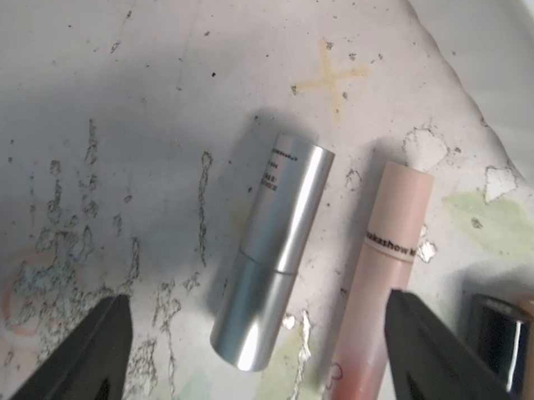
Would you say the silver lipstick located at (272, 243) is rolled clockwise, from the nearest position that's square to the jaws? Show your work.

Ends: upper (303, 140); lower (234, 366)
Axis, lower to upper (right, down, forward): (0.31, -0.91, -0.26)
Fingers: (-0.02, -0.68, 0.74)
Result: Yep.

